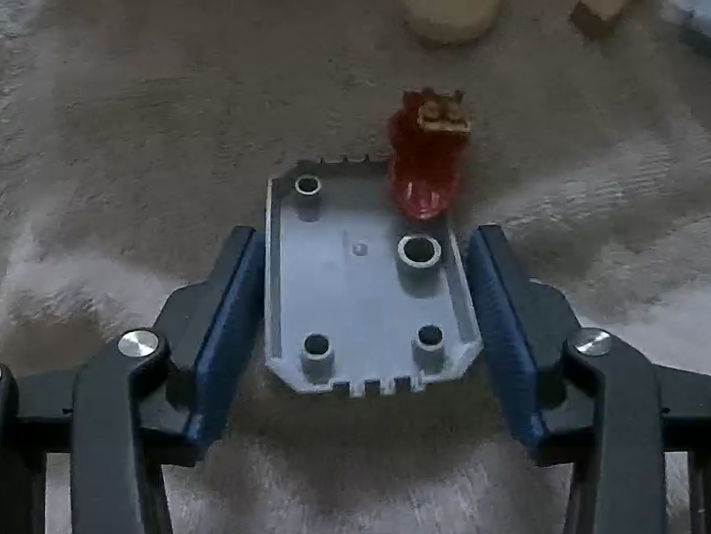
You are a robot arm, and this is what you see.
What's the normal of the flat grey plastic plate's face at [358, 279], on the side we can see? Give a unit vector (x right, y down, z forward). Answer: [0.00, -0.45, -0.89]
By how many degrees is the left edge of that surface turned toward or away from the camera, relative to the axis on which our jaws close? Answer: toward by 1 deg
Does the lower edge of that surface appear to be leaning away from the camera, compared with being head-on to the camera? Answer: no
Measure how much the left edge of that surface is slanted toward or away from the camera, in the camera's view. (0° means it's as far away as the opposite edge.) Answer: 0 deg
